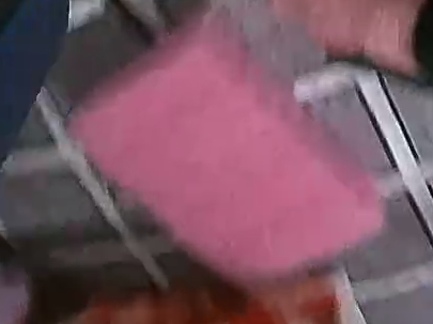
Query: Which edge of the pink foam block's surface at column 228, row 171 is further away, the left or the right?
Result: the left edge
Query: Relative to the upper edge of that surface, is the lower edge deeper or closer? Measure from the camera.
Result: deeper
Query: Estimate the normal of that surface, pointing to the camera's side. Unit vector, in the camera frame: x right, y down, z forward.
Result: x=-0.16, y=0.58, z=-0.80
